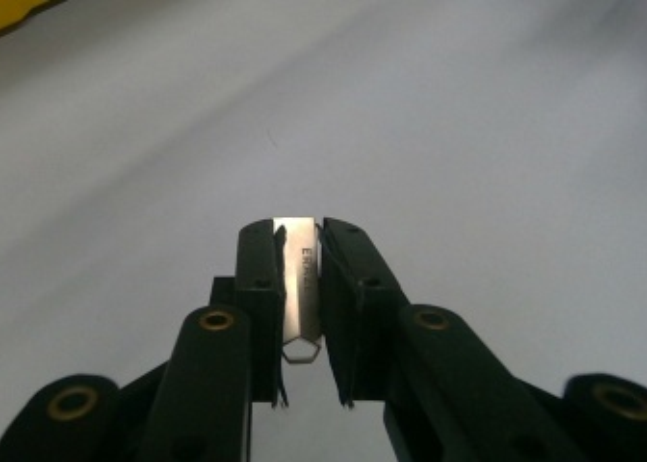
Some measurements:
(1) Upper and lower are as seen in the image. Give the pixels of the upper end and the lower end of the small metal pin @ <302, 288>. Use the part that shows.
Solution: <300, 217> and <304, 362>
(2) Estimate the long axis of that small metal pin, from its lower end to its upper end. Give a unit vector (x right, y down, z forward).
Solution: (-0.05, -0.89, 0.45)
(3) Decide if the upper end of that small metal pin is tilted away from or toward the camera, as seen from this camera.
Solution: away
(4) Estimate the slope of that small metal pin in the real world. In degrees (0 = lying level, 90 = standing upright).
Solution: 1°
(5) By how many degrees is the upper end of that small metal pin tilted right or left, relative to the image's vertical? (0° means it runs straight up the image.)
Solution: left by 2°
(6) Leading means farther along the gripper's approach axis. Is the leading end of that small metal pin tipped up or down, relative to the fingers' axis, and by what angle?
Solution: up by 46°
